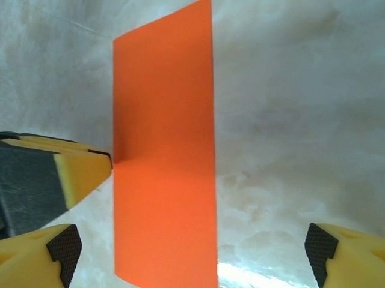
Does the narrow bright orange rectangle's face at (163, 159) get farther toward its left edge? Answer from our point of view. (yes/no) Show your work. Normal (right, down, forward): (-0.60, -0.02, -0.80)
Result: yes
